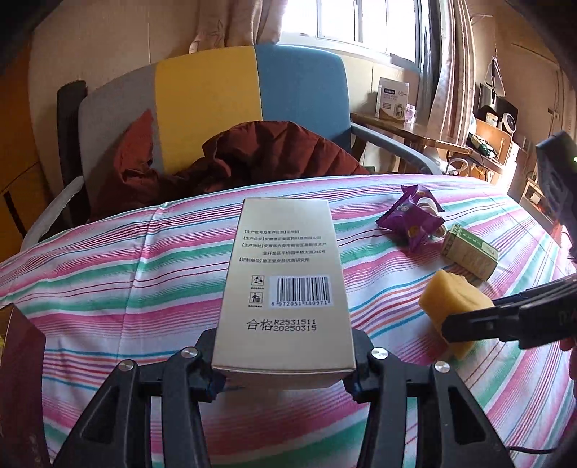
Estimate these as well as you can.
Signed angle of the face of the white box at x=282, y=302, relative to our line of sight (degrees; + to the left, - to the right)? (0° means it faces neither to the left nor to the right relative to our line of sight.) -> 0
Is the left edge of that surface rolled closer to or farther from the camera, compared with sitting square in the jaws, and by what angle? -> 0°.
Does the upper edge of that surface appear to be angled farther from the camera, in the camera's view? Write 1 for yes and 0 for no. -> 1
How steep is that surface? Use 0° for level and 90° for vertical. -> 9°.
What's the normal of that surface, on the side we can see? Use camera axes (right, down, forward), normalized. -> (0.03, -0.70, -0.72)
